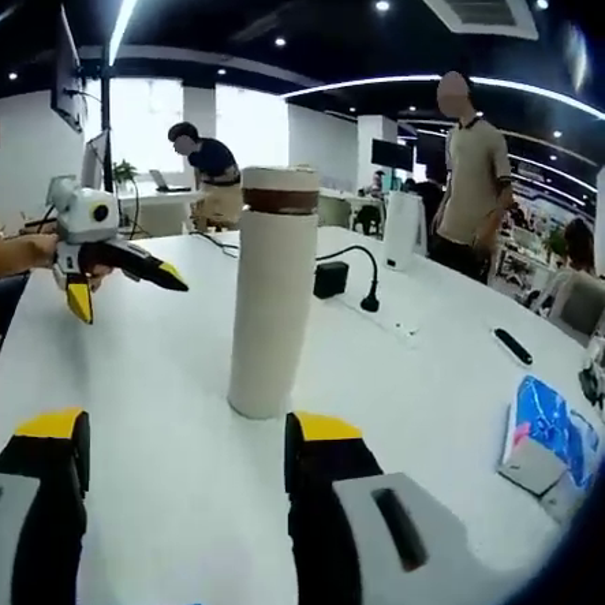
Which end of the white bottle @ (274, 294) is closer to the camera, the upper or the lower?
Upper
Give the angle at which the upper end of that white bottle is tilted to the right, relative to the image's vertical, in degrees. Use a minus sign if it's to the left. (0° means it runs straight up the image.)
6
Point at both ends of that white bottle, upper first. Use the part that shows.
(281, 169) and (255, 418)
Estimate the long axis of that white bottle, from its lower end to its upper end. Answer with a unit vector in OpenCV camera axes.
(0.14, -0.90, -0.42)
